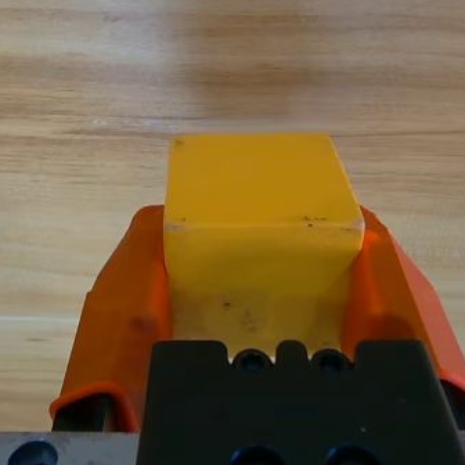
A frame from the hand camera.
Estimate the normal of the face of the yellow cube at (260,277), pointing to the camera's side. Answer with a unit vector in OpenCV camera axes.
[0.04, 0.59, -0.81]
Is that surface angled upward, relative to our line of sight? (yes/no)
no
